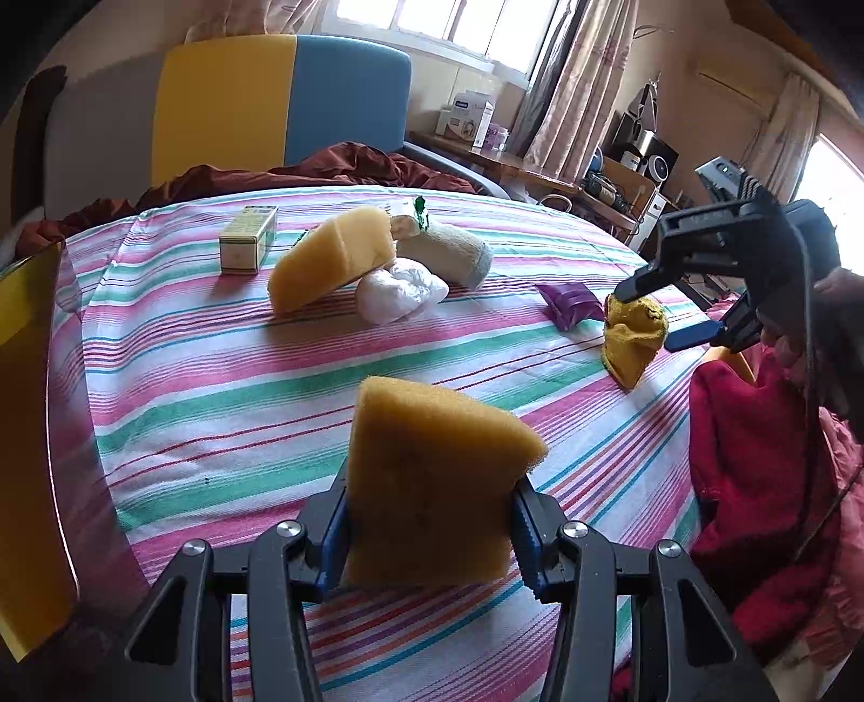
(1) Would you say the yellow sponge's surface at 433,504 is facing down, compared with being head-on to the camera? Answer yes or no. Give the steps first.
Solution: Normal (right, down, forward): [0.13, 0.09, -0.99]
Result: yes
